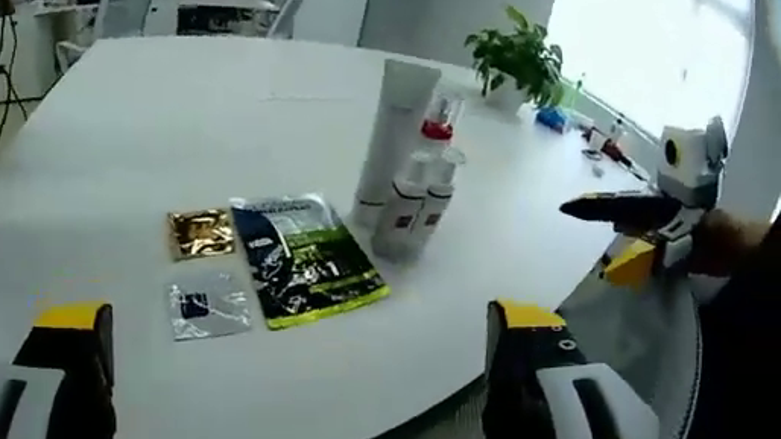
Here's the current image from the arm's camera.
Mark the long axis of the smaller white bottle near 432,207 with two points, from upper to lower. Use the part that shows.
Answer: 451,159 and 412,254
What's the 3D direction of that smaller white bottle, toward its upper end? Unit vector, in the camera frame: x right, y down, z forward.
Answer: (0.28, -0.79, -0.55)
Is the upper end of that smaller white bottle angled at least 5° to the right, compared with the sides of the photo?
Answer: Yes.
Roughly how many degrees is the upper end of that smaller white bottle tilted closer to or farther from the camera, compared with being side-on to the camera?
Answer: Closer to the camera by 30°.
